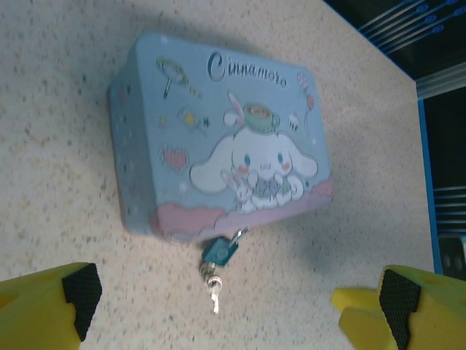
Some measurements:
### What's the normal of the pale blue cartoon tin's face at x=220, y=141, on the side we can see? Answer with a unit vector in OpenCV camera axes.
(0.60, -0.14, -0.78)

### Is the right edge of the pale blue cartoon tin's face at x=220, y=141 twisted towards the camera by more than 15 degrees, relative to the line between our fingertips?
Nope

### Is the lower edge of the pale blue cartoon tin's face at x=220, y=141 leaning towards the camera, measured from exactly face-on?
Yep

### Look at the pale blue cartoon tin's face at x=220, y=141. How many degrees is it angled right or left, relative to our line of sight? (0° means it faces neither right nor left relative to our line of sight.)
Right by 36 degrees

